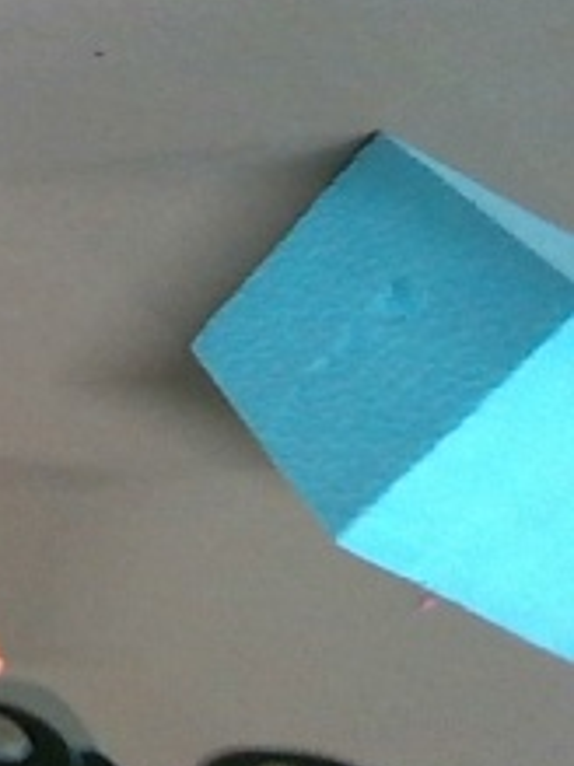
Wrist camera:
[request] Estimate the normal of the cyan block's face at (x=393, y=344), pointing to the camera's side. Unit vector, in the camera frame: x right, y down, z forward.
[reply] [-0.64, -0.33, -0.69]
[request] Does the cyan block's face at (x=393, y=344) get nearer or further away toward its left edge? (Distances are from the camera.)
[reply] further away
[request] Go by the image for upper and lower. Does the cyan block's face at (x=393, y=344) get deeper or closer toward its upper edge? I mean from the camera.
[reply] deeper
